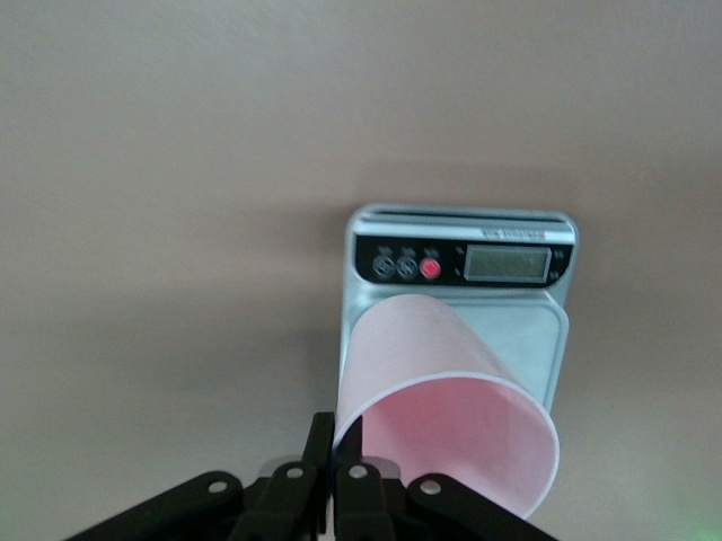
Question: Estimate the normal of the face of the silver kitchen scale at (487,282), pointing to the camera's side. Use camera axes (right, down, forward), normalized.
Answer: (0.06, 0.32, -0.95)

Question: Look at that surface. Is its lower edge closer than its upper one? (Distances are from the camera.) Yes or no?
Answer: no

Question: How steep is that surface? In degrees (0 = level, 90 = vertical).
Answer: 2°

